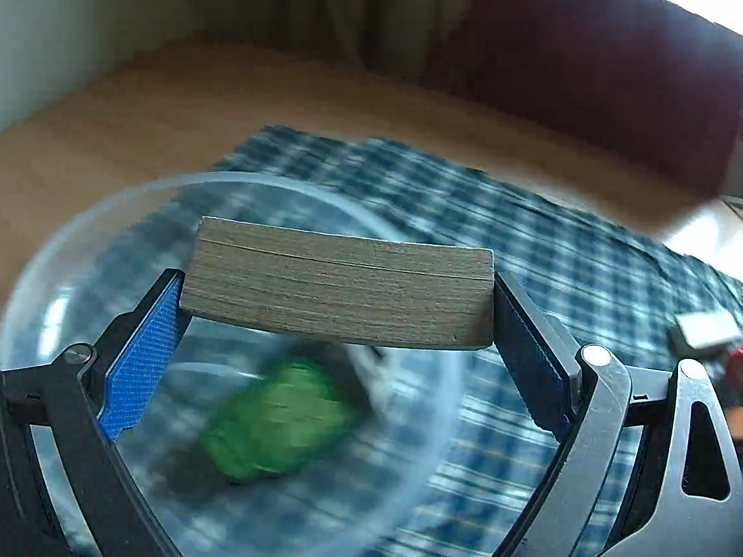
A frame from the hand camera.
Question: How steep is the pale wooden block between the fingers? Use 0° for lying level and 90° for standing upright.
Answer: 2°

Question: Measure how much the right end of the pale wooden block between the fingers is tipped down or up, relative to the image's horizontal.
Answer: down by 7°

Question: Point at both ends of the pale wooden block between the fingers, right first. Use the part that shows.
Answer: column 495, row 303 and column 185, row 265

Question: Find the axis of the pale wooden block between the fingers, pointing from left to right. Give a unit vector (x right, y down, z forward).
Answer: (0.99, 0.11, 0.06)

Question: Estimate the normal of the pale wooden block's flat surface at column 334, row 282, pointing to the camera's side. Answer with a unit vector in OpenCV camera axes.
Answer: (0.08, -0.23, -0.97)

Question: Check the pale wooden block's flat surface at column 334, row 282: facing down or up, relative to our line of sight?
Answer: up

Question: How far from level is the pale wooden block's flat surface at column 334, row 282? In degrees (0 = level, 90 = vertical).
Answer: 26°

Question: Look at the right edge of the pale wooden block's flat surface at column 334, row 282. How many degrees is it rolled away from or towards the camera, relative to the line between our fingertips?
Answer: towards the camera by 1°

